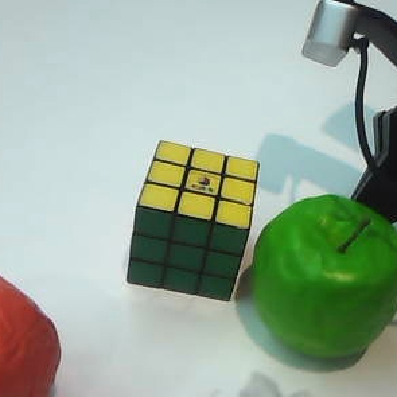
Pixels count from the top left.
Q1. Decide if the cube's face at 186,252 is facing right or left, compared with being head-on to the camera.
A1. left

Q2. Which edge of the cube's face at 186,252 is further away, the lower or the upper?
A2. the lower edge

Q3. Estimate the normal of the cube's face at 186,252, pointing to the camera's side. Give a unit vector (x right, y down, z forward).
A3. x=-0.18, y=0.62, z=-0.76

